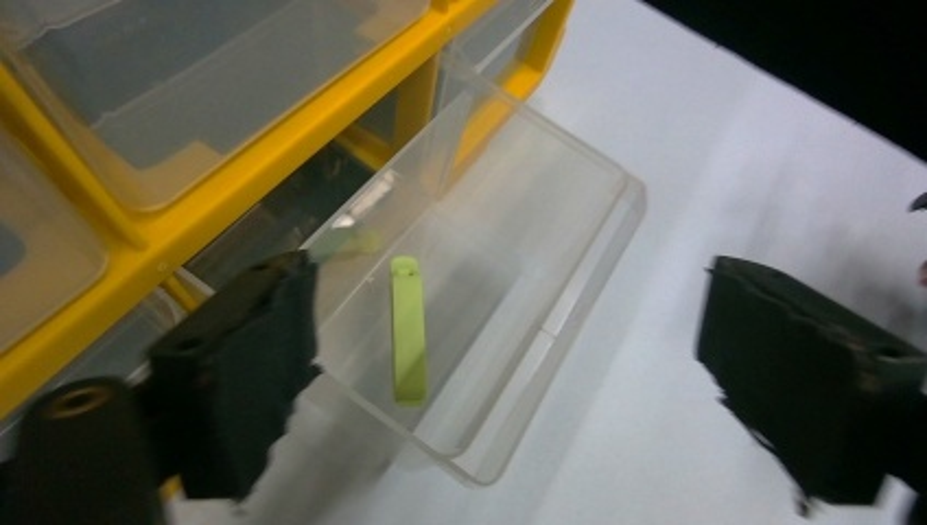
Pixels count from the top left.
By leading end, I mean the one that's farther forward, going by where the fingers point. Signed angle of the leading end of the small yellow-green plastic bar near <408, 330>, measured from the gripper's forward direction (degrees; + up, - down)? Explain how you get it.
Ends: upper <405, 256>; lower <411, 406>
Axis, lower to upper (right, down, forward): (-0.09, -0.90, 0.43)
Fingers: (0.00, -0.30, 0.95)
Result: 47

